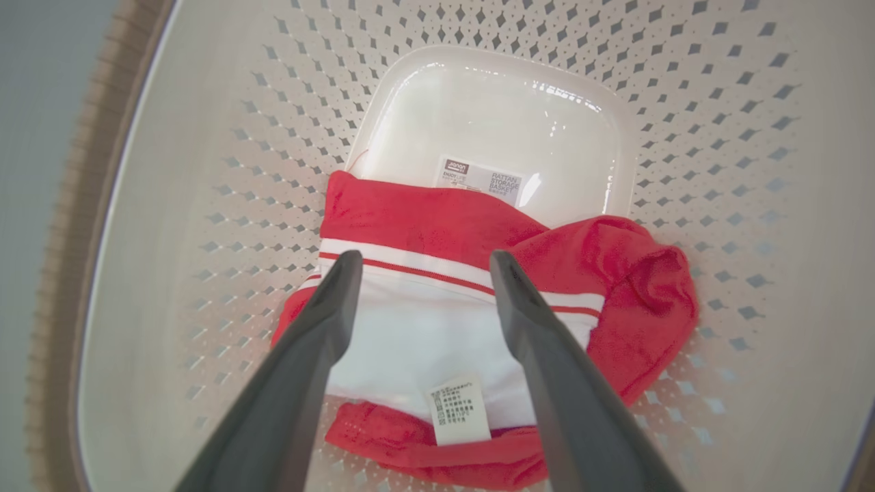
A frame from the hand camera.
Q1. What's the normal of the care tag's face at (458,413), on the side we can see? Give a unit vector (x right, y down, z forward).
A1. [-0.12, -0.15, -0.98]

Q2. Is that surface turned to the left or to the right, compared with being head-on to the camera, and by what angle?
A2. left by 4 degrees

